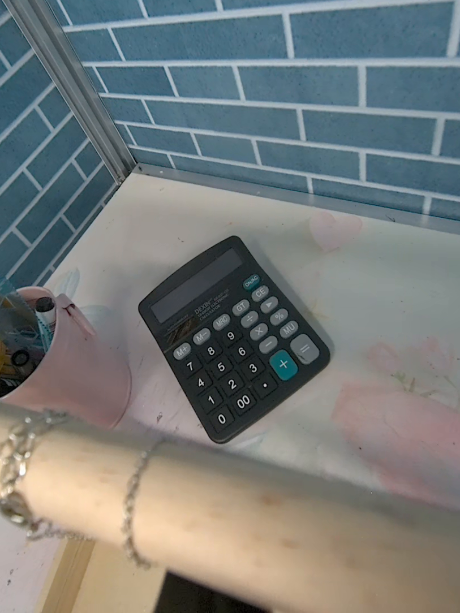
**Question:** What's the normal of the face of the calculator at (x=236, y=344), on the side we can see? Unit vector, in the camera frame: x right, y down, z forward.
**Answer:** (-0.16, -0.40, -0.90)

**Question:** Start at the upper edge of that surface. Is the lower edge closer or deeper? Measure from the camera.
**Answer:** Closer

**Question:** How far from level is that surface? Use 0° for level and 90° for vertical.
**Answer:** 9°

